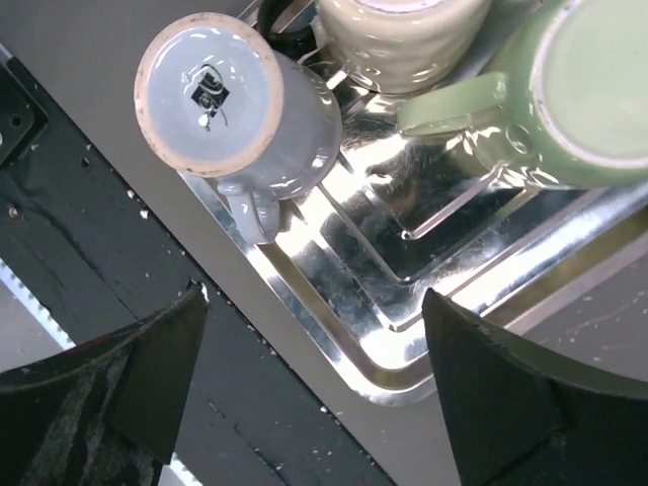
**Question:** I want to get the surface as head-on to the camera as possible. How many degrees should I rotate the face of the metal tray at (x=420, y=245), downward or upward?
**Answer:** Turn it upward by 7°.

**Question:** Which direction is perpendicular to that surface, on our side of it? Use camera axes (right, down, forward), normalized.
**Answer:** [-0.15, 0.12, -0.98]

